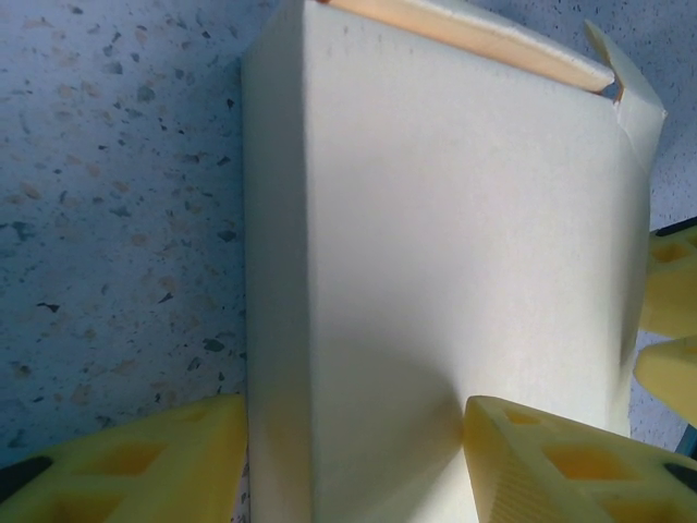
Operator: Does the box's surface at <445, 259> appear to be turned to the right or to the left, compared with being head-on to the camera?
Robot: Right.
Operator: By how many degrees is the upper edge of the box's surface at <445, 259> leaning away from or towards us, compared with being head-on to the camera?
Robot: 4 degrees towards.
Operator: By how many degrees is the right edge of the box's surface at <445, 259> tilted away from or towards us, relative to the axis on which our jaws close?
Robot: 36 degrees away.
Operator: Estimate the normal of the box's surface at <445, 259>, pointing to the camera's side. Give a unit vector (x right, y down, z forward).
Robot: x=0.56, y=0.05, z=-0.82
